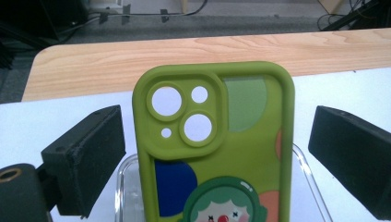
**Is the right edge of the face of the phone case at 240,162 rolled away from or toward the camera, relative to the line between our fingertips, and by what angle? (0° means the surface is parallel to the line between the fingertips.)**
5° away from the camera

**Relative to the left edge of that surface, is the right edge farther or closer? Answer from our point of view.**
Farther

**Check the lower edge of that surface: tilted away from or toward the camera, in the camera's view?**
Away from the camera

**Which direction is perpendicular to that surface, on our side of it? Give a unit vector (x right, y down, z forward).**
x=0.08, y=0.15, z=-0.99

